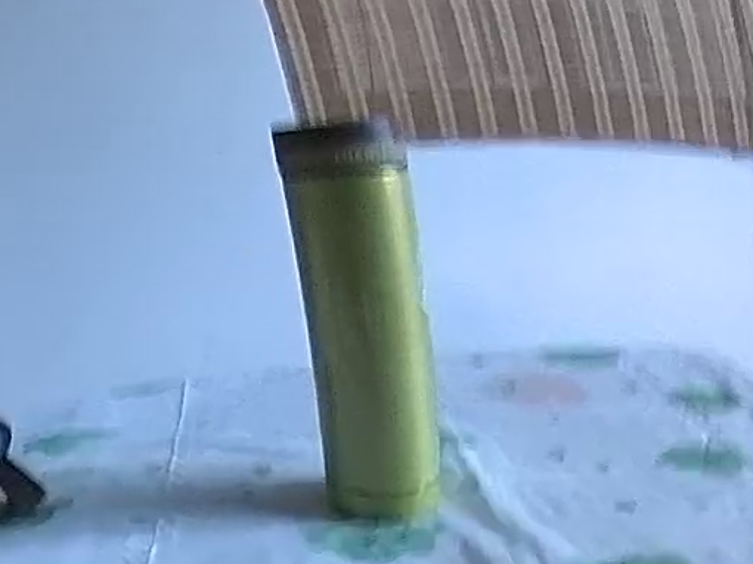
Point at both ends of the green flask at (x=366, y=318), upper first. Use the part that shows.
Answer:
(x=335, y=120) and (x=381, y=519)
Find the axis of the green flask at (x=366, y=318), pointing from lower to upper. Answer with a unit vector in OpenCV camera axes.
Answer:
[-0.08, -0.98, -0.16]
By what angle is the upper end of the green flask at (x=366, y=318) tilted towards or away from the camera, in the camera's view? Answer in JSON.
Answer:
{"direction": "towards", "degrees": 12}
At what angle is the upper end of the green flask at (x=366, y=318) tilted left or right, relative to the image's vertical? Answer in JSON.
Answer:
{"direction": "left", "degrees": 7}
